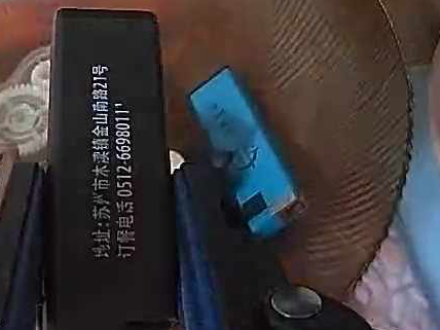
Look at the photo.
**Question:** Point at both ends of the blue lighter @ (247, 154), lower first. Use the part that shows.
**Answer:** (286, 231) and (207, 78)

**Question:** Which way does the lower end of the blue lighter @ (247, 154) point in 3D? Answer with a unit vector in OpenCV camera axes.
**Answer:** x=0.33, y=0.71, z=-0.63

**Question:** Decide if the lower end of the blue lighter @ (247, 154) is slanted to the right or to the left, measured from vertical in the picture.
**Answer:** Right.

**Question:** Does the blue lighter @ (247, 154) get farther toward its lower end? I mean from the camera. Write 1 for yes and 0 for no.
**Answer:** 0

